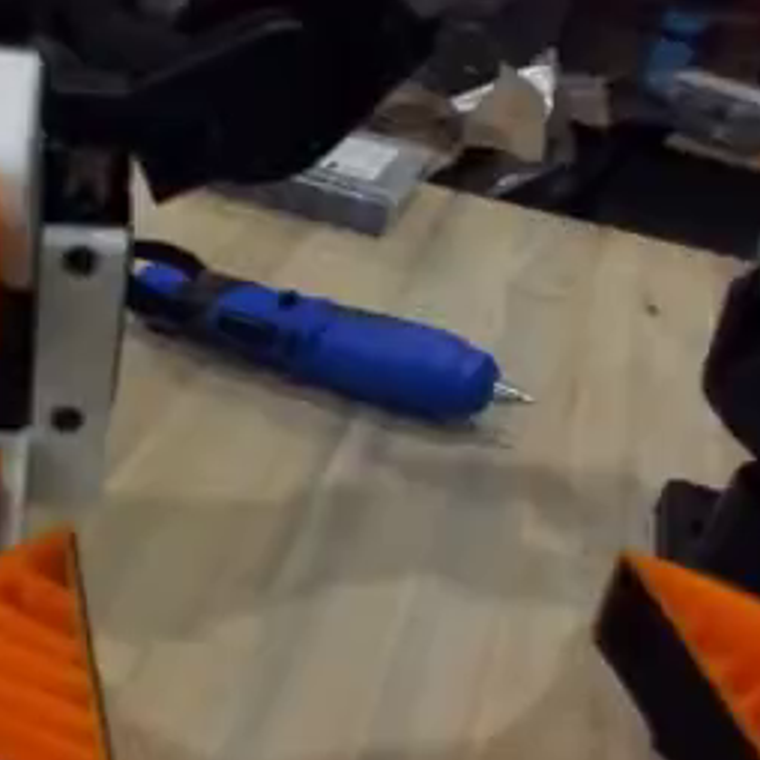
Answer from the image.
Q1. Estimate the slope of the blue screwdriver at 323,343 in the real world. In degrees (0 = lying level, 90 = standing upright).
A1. 2°

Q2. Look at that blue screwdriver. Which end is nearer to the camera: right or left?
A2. right

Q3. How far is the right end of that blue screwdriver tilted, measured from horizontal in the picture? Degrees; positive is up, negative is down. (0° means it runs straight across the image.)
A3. -17

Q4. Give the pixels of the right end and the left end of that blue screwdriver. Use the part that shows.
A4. 529,404 and 127,284

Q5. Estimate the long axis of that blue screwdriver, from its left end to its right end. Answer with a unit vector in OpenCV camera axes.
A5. x=0.94, y=0.31, z=-0.17

